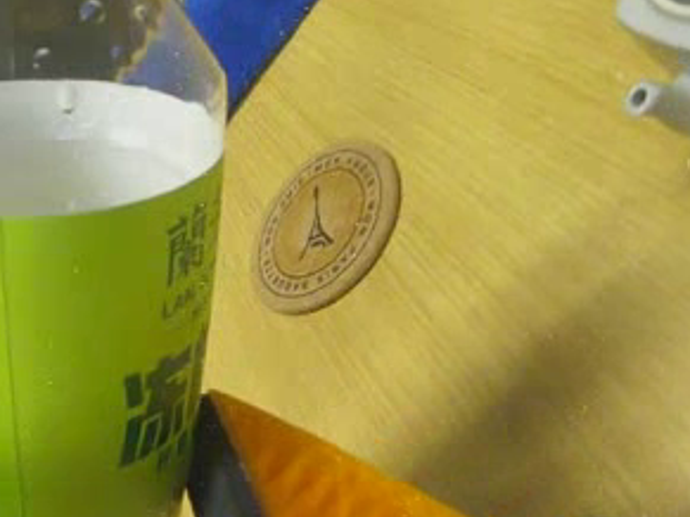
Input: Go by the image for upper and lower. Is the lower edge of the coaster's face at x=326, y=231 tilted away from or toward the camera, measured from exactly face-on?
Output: Toward
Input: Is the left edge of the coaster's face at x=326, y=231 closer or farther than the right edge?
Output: Farther
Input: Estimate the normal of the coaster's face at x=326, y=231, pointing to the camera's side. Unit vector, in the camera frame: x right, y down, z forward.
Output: (-0.68, -0.37, -0.63)
